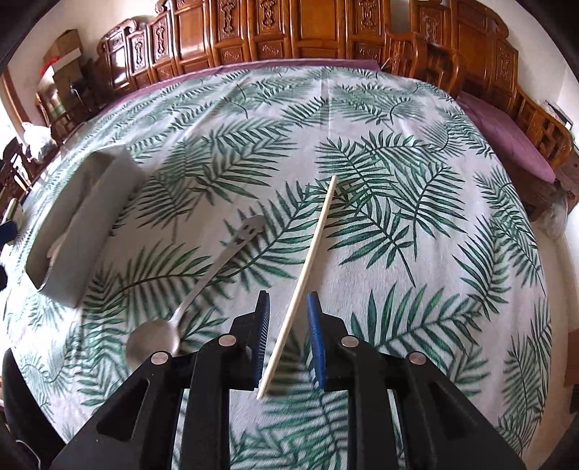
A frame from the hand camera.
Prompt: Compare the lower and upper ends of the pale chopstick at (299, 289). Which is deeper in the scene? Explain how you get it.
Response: Ends: lower (258, 399); upper (335, 176)
Axis, upper to lower (right, down, forward): x=-0.32, y=0.83, z=-0.46
Result: upper

